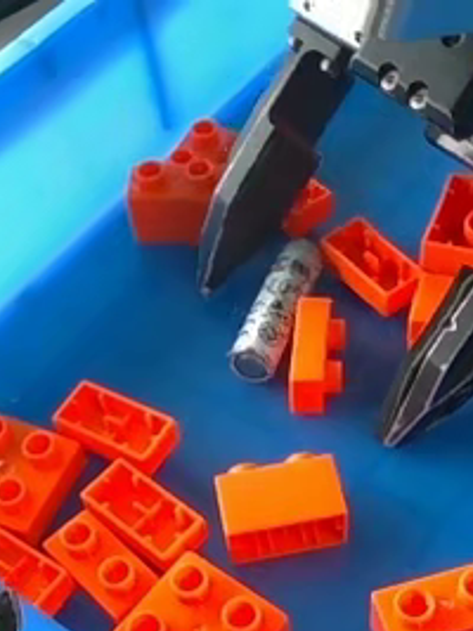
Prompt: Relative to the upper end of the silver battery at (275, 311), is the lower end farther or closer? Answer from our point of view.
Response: closer

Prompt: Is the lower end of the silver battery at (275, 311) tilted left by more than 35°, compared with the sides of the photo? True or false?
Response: false

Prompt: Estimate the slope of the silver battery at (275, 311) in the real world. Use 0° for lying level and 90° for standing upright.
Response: 2°

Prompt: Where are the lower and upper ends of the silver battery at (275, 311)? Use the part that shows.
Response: (243, 378) and (308, 241)

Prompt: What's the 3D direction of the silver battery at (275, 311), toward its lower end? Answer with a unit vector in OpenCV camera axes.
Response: (-0.36, 0.72, -0.59)

